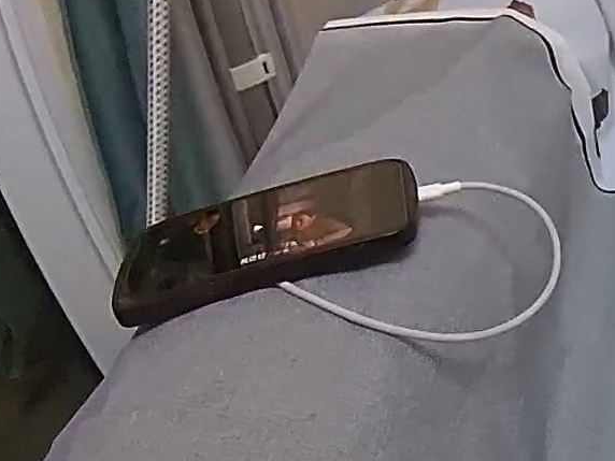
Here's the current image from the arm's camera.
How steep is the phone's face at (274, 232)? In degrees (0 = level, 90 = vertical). 9°
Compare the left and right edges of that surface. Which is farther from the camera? the left edge
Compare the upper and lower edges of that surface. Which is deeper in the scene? the upper edge
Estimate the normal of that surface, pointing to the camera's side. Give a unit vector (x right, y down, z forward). (-0.26, -0.81, -0.52)
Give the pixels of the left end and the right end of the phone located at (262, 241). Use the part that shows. (109, 295) and (420, 197)
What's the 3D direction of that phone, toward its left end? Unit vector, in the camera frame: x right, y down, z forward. (-0.96, 0.23, 0.13)
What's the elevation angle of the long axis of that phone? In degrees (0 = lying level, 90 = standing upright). 8°
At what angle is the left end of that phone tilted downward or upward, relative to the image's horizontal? 17° downward
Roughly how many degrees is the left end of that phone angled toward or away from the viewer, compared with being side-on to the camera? 11° away from the viewer
